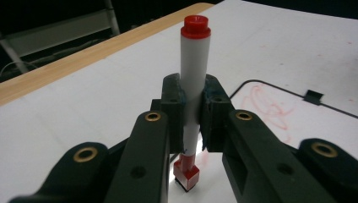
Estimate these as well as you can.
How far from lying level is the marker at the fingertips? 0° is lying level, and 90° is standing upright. 76 deg.
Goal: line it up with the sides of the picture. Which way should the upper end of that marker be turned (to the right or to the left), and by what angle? Turn it to the left by 3 deg.
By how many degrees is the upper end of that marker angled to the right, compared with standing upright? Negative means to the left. 2
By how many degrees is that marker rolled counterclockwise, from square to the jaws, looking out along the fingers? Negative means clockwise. -1
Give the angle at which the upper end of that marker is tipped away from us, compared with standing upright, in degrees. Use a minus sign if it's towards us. 14
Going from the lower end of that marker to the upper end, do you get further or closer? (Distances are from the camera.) Closer.
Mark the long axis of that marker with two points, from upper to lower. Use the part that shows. (196,15) and (187,190)
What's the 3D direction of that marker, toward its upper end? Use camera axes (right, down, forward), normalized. (0.01, -0.87, -0.49)
